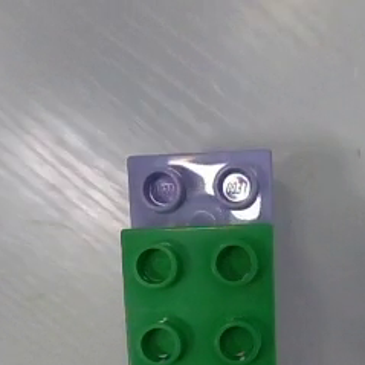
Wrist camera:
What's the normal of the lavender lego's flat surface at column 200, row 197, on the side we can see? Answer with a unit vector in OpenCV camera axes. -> (-0.12, 0.12, -0.98)
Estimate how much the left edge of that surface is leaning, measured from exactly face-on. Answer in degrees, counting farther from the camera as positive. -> 5
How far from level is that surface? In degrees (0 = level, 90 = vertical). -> 6 degrees.
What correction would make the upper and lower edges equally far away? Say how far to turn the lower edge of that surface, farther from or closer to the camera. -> Turn it closer to the camera by 9 degrees.
